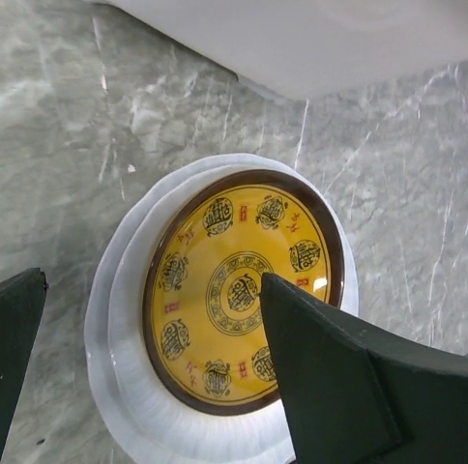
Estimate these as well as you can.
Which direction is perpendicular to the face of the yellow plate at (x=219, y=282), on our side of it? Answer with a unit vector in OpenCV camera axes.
x=0.59, y=0.12, z=-0.80

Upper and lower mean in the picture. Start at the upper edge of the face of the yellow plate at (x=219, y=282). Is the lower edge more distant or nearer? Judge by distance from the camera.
More distant

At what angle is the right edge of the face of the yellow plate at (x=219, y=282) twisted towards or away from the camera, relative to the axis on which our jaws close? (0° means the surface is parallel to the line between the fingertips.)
27 deg away

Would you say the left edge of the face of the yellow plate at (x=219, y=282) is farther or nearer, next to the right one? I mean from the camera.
Nearer

